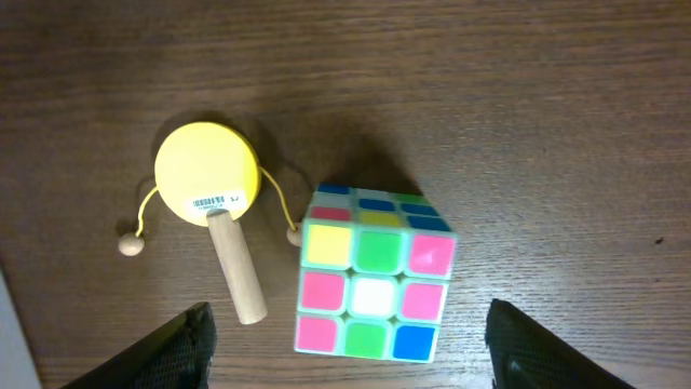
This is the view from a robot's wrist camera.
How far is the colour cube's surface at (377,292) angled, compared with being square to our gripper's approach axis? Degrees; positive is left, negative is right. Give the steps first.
Normal (right, down, forward): (0.02, 0.26, -0.97)
Fingers: (0.00, -0.42, 0.91)
Result: -1
